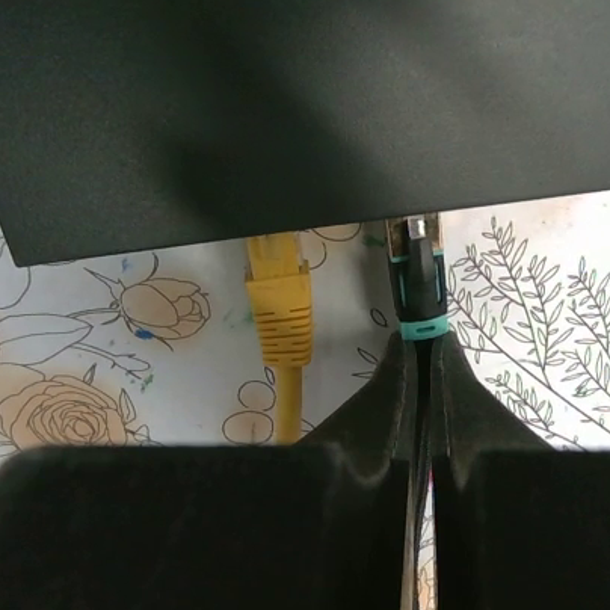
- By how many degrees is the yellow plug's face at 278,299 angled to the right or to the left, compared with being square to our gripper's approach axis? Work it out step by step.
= Normal (right, down, forward): [0.02, 0.48, -0.88]
Fingers: [0.13, -0.80, 0.58]
Result: 13° to the right
